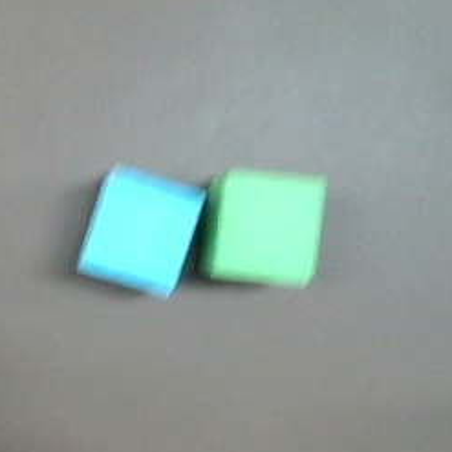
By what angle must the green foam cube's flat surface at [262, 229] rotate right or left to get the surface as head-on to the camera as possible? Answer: Turn it left by 14 degrees.
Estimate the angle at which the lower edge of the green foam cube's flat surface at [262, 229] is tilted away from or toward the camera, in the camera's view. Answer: 0 degrees.
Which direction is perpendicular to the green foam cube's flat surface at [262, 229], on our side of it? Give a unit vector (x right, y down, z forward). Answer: [0.19, -0.01, -0.98]
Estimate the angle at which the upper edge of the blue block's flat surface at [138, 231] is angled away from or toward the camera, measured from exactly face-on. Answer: Away by 1 degree.
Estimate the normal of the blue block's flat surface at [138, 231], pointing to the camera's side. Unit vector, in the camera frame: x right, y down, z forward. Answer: [0.21, -0.02, -0.98]
